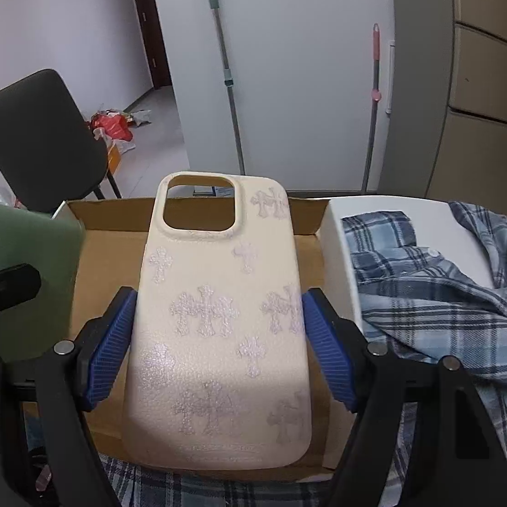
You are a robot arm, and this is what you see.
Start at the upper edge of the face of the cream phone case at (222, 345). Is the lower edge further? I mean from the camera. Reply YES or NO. NO
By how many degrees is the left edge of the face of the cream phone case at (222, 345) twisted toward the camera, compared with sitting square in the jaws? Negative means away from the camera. 3
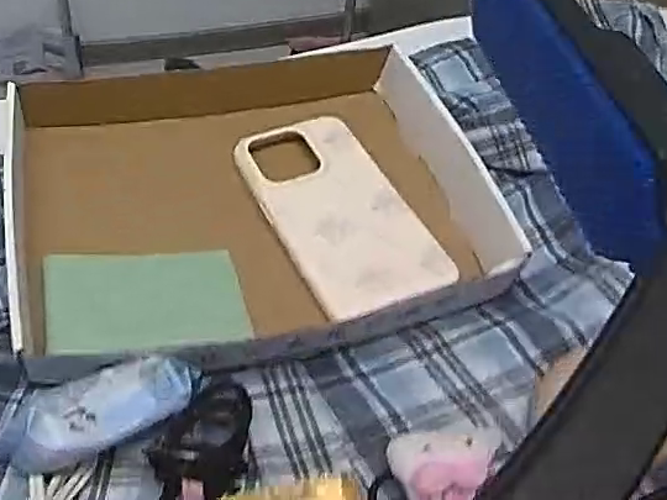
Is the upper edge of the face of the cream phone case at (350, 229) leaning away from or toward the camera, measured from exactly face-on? Away.
